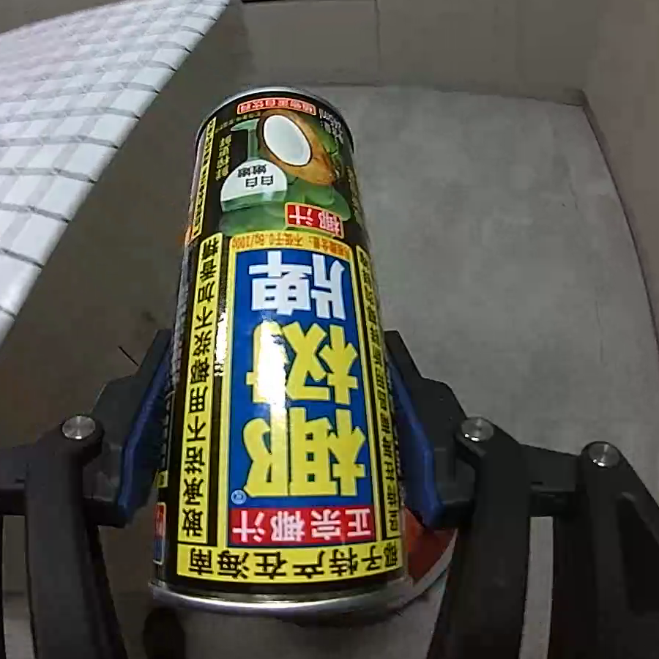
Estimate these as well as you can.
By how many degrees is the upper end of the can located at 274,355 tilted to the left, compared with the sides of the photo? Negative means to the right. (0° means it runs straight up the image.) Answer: 1
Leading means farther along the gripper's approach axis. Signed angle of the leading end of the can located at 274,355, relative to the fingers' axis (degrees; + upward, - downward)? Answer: 40
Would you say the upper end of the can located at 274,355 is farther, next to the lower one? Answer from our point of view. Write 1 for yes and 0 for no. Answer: 1
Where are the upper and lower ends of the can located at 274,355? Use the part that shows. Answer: 270,88 and 279,618
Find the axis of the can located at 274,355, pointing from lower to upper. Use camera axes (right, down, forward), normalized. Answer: (-0.07, -0.93, 0.36)
